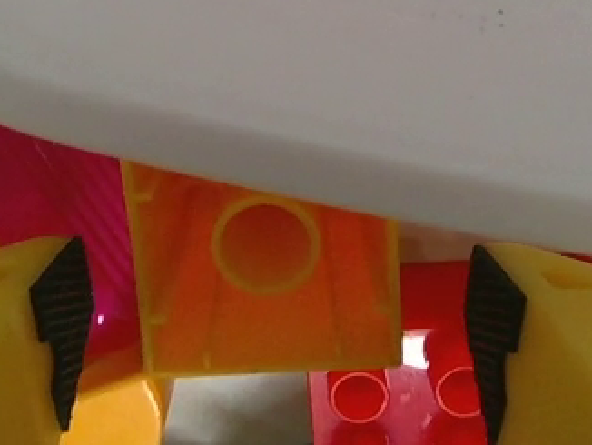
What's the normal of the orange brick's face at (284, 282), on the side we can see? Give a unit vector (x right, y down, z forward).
x=0.02, y=0.32, z=-0.95
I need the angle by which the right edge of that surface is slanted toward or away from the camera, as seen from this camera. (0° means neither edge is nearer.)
0°
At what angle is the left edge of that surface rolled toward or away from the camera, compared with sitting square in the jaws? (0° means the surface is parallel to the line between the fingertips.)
0°
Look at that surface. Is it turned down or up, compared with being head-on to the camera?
Down
